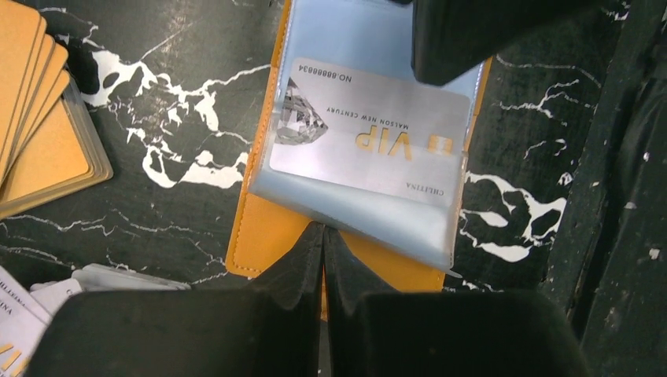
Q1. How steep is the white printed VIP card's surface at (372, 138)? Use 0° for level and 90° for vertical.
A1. 8 degrees

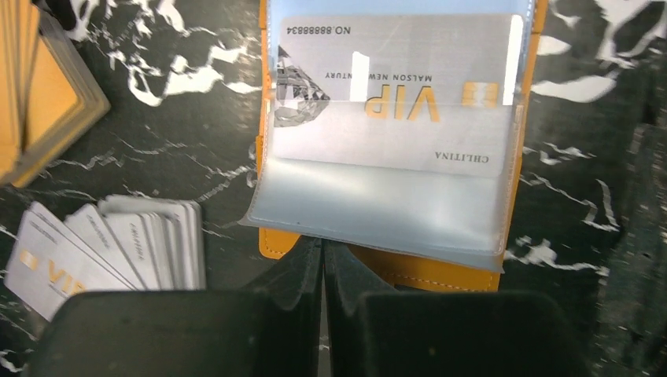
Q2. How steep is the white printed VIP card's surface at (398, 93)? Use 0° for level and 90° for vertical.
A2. 5 degrees

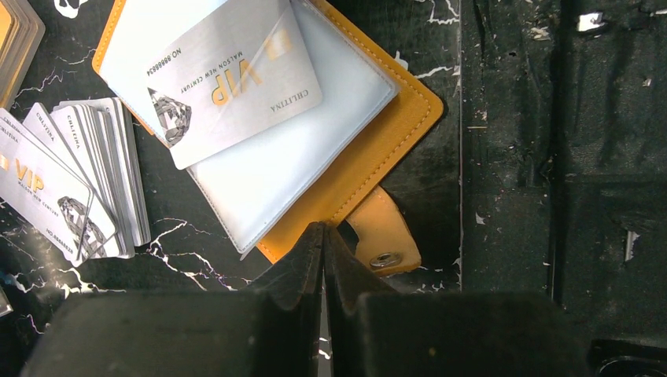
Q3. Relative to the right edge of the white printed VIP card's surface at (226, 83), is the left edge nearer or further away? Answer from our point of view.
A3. further away

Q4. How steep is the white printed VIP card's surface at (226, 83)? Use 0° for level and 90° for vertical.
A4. 3 degrees

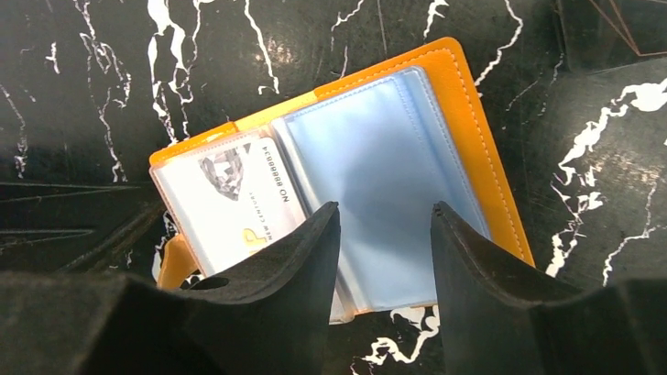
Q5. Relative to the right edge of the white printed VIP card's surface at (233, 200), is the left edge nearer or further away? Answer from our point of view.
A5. further away

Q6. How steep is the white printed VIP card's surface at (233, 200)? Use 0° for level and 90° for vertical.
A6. 6 degrees

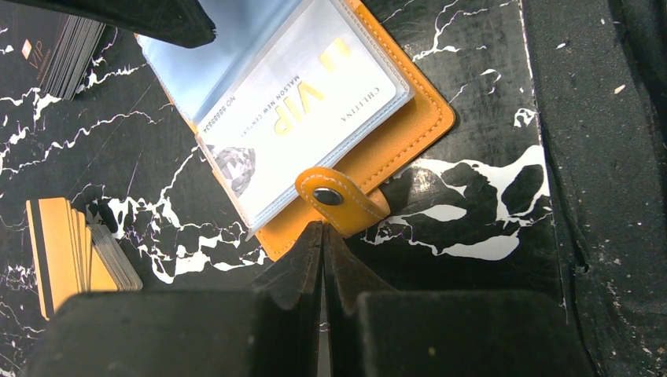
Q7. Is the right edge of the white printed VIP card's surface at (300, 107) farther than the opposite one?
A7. no

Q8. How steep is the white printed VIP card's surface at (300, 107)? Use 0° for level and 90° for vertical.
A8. 2 degrees

